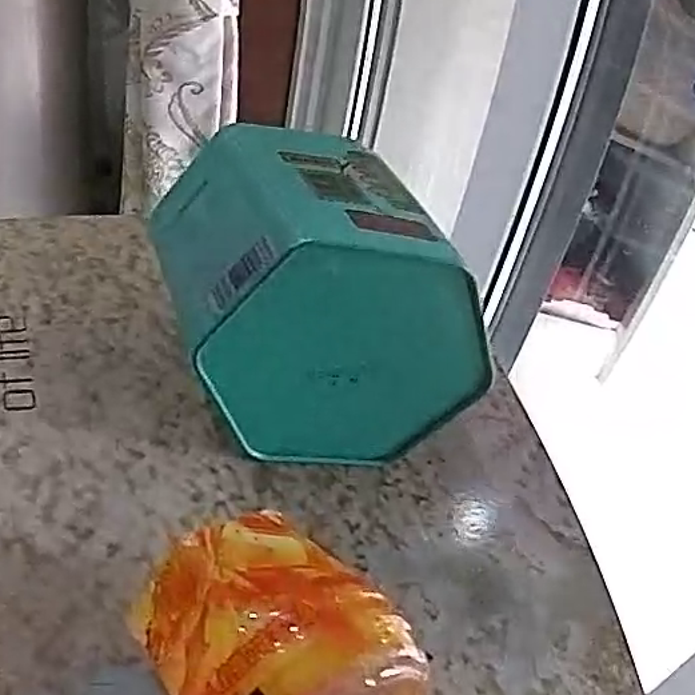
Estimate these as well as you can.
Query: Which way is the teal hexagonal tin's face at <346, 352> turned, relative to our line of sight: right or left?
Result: right
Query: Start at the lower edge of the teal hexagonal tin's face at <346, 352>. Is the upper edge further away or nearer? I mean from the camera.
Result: nearer
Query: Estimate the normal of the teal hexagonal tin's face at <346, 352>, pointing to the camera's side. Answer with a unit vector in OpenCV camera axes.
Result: x=0.29, y=0.64, z=-0.71
